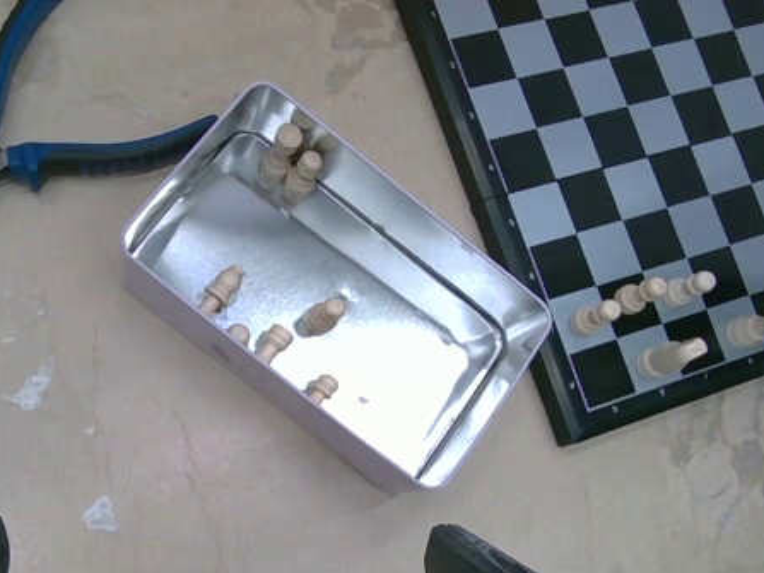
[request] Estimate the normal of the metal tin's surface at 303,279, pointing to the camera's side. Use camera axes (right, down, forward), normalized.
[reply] x=0.33, y=-0.28, z=-0.90
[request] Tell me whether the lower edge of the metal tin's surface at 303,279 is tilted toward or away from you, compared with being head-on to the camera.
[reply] Toward me
